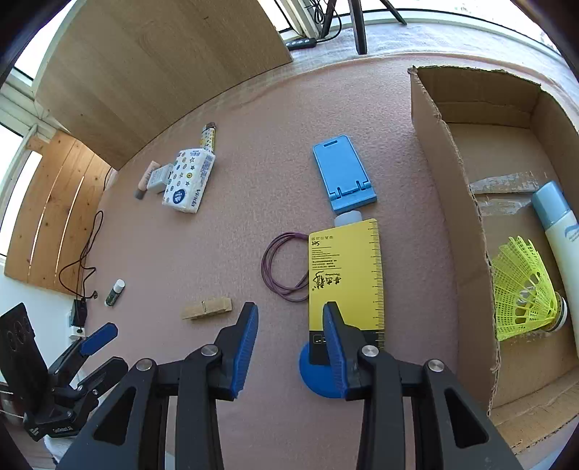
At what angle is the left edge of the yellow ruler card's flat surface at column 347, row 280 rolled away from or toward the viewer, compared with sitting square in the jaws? away by 25 degrees
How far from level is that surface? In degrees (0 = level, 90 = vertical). 1 degree
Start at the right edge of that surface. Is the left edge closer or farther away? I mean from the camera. farther away
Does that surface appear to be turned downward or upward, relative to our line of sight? up
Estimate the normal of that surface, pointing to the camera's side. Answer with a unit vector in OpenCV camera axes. [-0.42, -0.32, -0.85]
